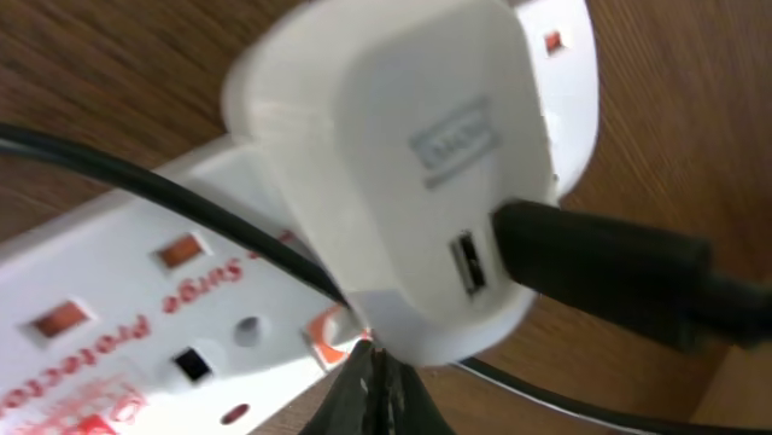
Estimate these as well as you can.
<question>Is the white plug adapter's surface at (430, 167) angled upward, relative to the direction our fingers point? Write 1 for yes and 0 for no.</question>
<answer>1</answer>
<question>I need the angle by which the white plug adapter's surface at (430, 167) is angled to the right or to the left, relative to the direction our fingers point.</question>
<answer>29 deg right.</answer>
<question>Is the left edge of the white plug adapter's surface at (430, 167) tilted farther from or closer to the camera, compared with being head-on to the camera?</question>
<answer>Closer.</answer>
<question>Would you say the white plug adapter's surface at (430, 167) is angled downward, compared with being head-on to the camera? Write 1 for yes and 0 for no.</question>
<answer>1</answer>
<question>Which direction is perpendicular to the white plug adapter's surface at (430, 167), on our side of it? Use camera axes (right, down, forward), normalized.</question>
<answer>[0.49, 0.25, -0.84]</answer>
